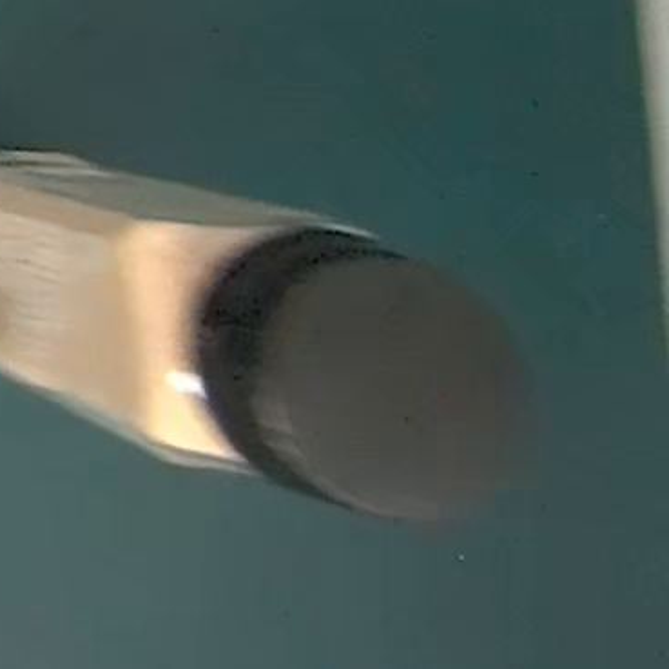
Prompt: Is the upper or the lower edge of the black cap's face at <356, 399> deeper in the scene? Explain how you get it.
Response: Normal (right, down, forward): (0.51, 0.21, -0.83)
Result: lower

